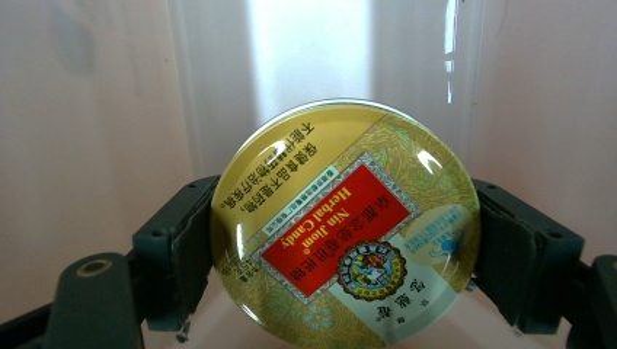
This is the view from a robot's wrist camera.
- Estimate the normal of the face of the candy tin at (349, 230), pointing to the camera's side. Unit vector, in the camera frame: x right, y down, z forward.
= (-0.04, 0.23, -0.97)
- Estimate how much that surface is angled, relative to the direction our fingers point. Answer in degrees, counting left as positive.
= 2
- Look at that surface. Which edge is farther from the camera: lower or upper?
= Lower.
